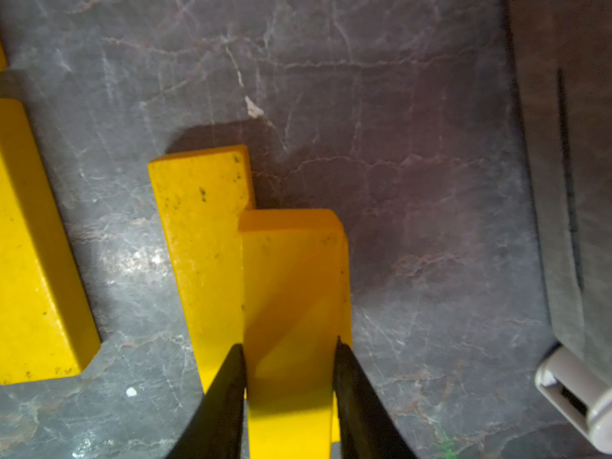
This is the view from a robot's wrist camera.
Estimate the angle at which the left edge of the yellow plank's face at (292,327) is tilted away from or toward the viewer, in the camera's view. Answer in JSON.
{"direction": "toward", "degrees": 8}
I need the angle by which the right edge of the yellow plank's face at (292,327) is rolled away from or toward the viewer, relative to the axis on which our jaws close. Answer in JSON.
{"direction": "away", "degrees": 6}
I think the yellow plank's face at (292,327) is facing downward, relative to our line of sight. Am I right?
Yes.
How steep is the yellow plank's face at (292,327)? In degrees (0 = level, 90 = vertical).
3 degrees.
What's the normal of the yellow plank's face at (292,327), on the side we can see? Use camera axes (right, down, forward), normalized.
[0.15, 0.31, -0.94]
